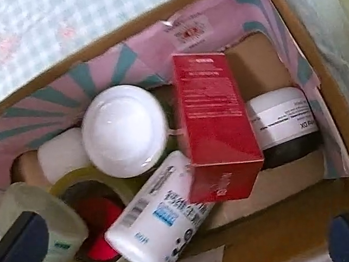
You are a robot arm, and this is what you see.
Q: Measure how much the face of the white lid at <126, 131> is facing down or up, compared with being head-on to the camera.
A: 2° up
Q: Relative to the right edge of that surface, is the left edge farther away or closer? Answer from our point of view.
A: farther away
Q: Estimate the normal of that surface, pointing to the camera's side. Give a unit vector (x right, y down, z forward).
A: (-0.28, -0.03, -0.96)
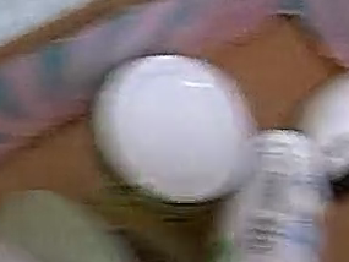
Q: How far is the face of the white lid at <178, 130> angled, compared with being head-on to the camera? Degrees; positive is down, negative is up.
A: -20
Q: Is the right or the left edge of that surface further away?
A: right
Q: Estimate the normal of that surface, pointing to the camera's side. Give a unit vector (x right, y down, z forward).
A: (0.22, -0.34, -0.91)
